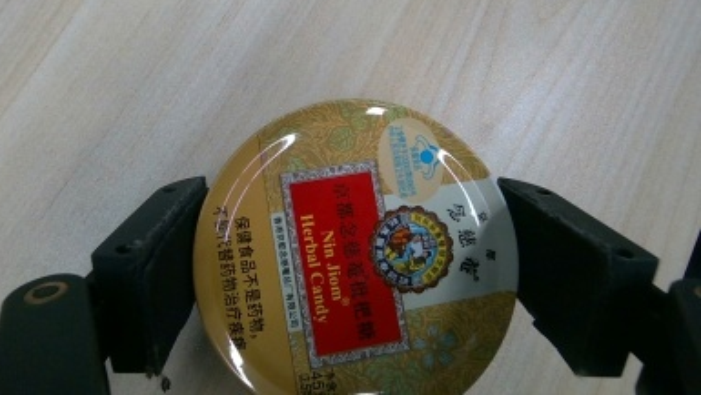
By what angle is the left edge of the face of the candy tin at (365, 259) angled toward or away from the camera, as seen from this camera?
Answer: Toward by 11°
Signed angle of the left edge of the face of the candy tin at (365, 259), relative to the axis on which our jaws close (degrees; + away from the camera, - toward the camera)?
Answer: -3
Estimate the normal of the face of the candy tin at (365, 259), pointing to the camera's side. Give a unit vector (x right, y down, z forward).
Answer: x=0.15, y=-0.09, z=-0.98
